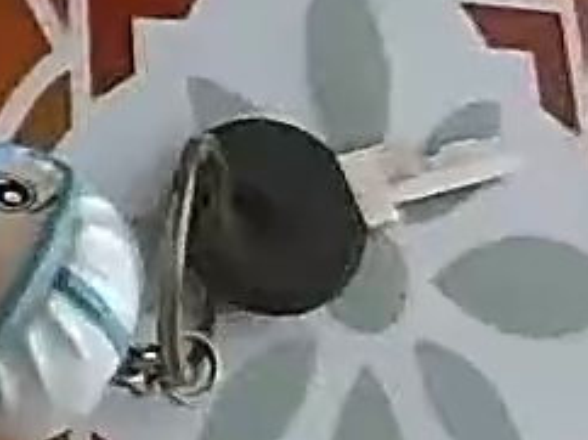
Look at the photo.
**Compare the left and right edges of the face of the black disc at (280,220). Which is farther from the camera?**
Right

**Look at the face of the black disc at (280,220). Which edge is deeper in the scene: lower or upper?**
Upper

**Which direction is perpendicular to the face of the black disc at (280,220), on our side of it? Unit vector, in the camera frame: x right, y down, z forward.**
[0.28, -0.42, -0.86]

